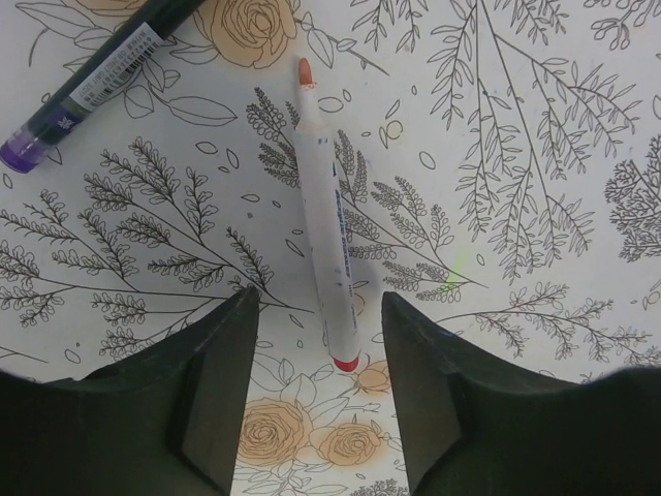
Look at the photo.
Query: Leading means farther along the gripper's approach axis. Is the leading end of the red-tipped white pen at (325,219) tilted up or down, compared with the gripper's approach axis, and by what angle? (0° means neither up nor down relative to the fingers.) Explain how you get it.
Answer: Ends: upper (300,58); lower (349,371)
Axis, lower to upper (right, down, forward): x=-0.15, y=-0.92, z=-0.36
Fingers: x=-0.01, y=-0.76, z=0.65
Result: 62 degrees up
